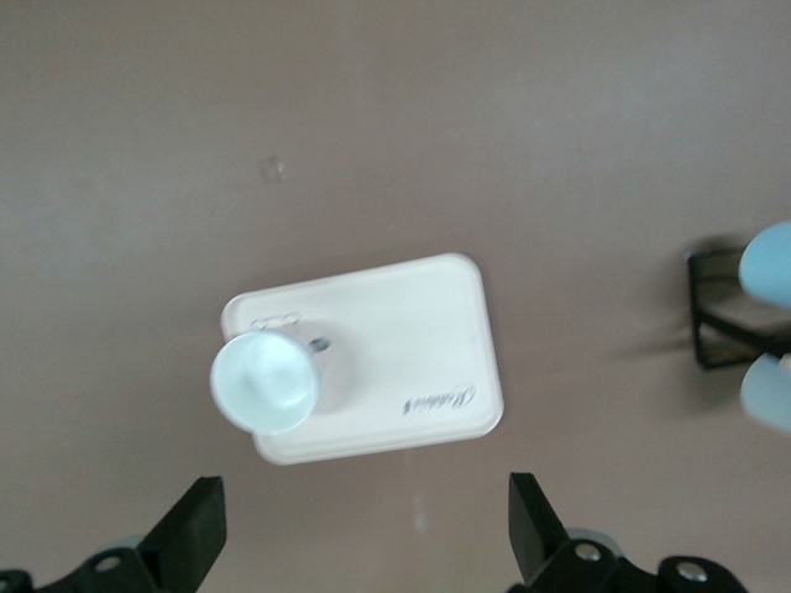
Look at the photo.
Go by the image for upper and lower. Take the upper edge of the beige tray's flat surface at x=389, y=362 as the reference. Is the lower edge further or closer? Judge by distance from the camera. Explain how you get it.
Normal (right, down, forward): [-0.10, 0.20, -0.98]
Result: further
